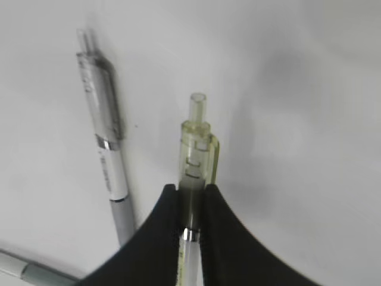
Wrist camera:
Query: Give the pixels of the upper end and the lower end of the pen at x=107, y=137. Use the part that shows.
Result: x=86, y=29 and x=127, y=243
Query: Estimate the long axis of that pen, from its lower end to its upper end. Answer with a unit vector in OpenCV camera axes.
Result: (-0.09, -0.93, -0.36)
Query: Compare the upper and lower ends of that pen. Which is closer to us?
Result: the upper end
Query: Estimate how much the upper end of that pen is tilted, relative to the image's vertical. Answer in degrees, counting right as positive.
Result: -11
